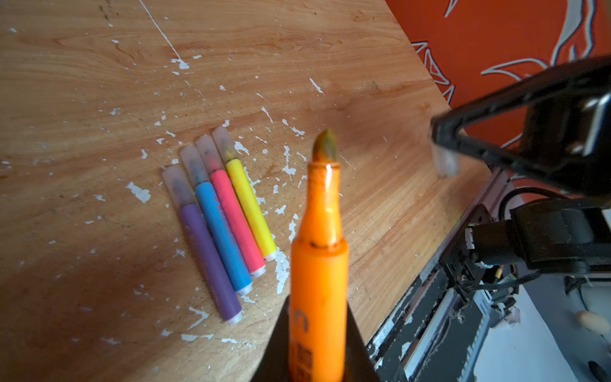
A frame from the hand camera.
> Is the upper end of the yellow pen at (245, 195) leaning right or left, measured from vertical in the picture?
Left.
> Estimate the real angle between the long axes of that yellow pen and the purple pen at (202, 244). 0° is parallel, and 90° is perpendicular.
1°.
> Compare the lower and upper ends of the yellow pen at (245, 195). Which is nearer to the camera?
Lower.
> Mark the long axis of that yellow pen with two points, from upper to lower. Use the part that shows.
(217, 127) and (272, 259)
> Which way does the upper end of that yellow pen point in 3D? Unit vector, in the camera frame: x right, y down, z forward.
[-0.44, -0.89, 0.12]
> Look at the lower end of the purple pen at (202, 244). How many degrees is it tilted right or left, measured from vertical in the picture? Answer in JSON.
{"direction": "right", "degrees": 22}
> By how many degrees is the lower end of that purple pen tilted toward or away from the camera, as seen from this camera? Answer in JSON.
{"direction": "toward", "degrees": 7}
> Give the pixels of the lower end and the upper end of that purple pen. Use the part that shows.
(234, 324) and (170, 166)
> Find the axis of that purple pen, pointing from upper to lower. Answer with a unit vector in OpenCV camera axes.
[0.46, 0.88, -0.11]
